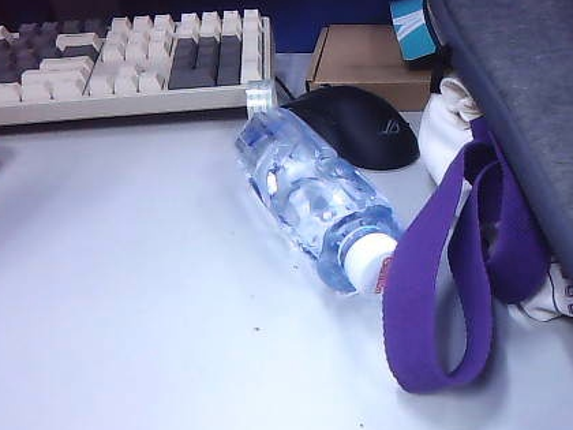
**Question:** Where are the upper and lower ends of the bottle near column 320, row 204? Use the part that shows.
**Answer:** column 251, row 116 and column 385, row 287

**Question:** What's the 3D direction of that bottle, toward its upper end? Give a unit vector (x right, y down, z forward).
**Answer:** [-0.38, -0.55, 0.75]

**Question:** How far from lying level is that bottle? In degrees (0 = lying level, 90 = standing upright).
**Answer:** 7 degrees.

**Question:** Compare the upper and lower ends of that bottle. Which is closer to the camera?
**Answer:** The lower end.

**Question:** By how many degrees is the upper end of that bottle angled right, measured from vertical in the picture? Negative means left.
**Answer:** -38

